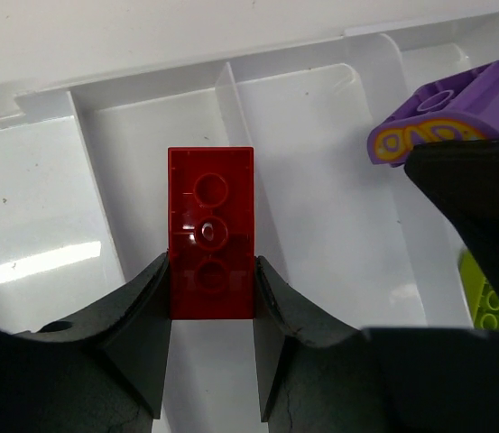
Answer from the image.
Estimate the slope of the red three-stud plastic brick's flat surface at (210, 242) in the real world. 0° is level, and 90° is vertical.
12°
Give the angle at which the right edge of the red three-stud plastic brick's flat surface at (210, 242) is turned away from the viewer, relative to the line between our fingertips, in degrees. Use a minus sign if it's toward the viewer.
2
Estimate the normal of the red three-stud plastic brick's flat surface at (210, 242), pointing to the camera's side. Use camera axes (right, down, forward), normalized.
[0.09, -0.03, -1.00]
